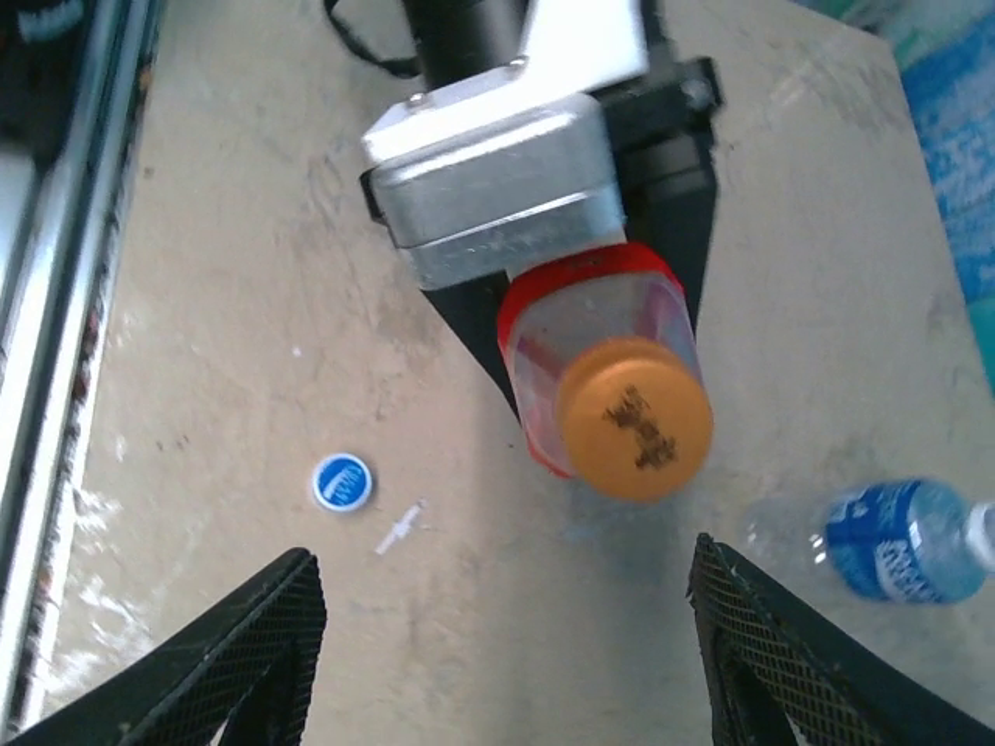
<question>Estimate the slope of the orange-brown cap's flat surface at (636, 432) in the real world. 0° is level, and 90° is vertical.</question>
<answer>35°.</answer>
